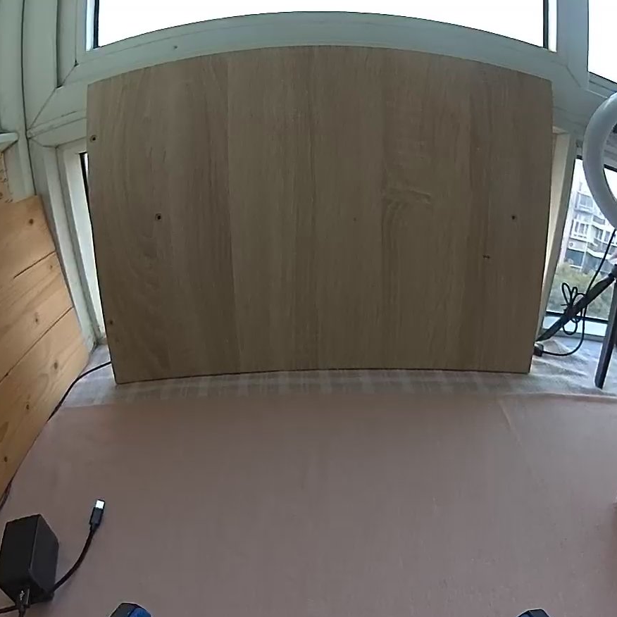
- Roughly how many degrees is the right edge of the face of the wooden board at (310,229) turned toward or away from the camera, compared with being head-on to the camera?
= 0°.
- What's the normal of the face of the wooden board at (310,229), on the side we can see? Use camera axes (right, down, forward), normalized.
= x=0.00, y=0.27, z=-0.96
